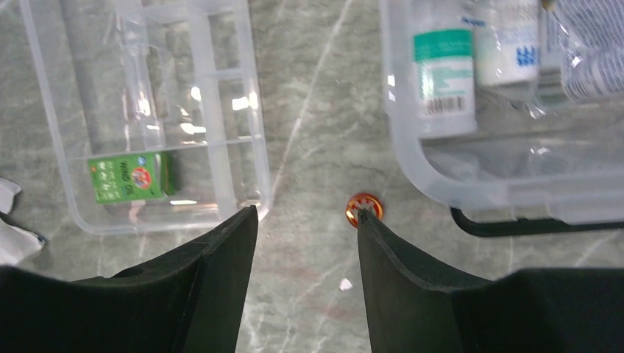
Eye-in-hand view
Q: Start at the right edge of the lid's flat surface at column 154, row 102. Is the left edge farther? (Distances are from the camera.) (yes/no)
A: yes
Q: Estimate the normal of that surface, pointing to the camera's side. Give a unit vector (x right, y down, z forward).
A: [-0.15, 0.17, -0.97]
